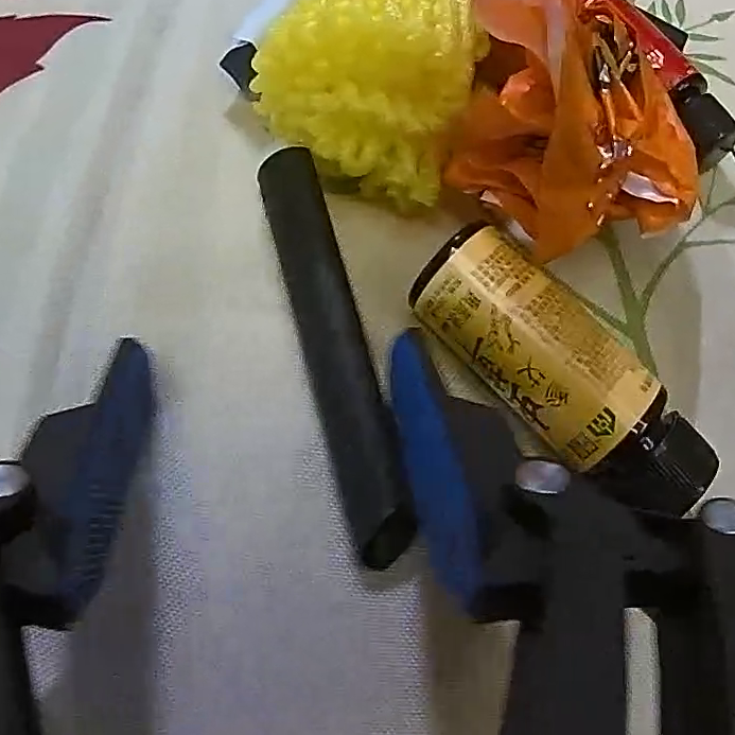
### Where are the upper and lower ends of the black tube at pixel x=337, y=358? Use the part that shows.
x=278, y=150 and x=392, y=565

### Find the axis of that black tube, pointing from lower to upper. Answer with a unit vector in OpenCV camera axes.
x=-0.27, y=-0.89, z=0.37

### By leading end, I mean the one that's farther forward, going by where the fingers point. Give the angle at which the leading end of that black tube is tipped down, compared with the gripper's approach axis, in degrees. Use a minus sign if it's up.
-35

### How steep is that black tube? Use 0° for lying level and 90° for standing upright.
2 deg.

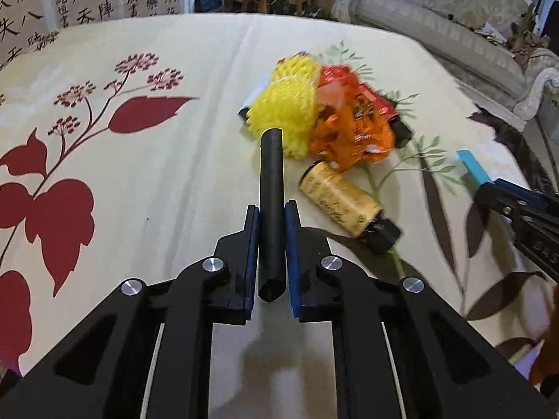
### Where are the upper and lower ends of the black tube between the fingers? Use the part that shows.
x=272, y=128 and x=272, y=301

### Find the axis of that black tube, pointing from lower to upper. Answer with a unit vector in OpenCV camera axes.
x=-0.01, y=-0.85, z=0.52

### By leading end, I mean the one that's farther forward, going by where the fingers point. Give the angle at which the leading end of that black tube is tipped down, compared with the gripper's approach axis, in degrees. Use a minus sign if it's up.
-30

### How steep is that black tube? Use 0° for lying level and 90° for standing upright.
1 deg.

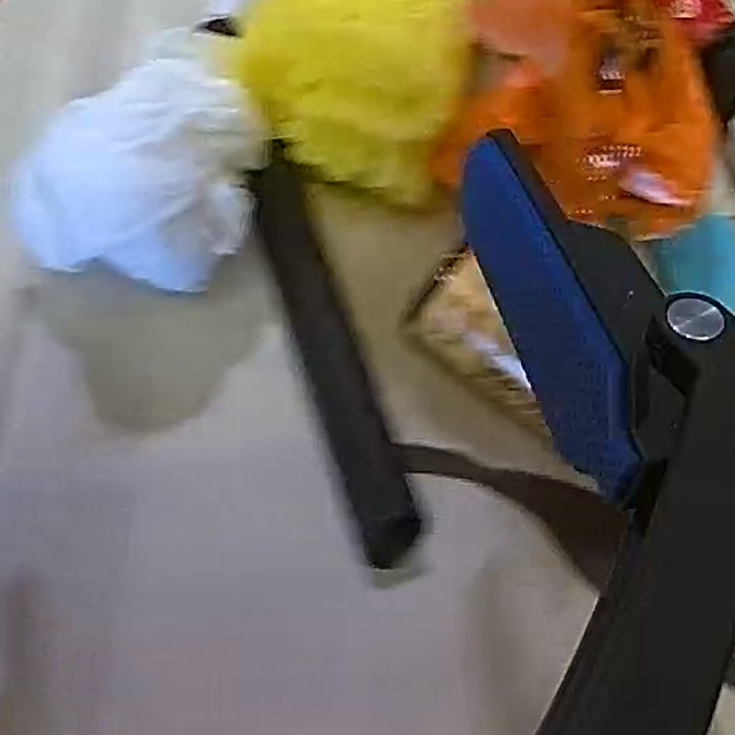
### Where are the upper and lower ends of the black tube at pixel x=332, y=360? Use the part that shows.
x=261, y=153 and x=402, y=563

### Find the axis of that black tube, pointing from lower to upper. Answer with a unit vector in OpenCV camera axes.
x=-0.33, y=-0.91, z=0.25

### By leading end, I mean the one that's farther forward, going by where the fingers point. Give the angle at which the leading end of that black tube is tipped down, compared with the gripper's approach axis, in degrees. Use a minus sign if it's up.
-27

